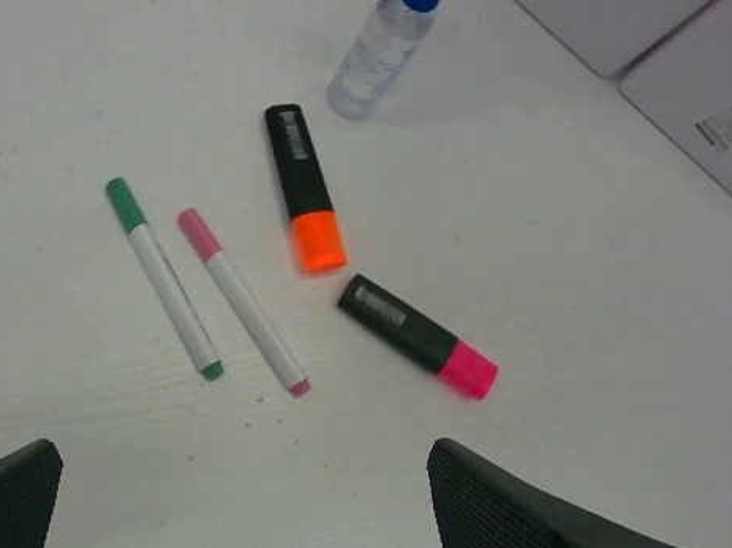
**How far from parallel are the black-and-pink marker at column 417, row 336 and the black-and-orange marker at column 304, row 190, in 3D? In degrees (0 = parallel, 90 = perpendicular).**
44°

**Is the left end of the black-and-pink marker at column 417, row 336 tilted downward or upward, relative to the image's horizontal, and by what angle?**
Up by 35°

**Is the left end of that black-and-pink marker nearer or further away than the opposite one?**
Nearer

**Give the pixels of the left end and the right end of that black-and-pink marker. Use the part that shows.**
column 346, row 287 and column 492, row 388

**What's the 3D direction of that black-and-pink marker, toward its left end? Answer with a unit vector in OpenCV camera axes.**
x=-0.82, y=-0.57, z=-0.10

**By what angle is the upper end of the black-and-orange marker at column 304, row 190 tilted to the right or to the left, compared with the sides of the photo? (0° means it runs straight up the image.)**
Left by 15°

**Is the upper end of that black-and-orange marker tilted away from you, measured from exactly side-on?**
Yes

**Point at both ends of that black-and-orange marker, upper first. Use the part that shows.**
column 281, row 103 and column 326, row 271

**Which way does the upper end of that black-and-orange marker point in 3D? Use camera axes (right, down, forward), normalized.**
x=-0.27, y=-0.93, z=0.26

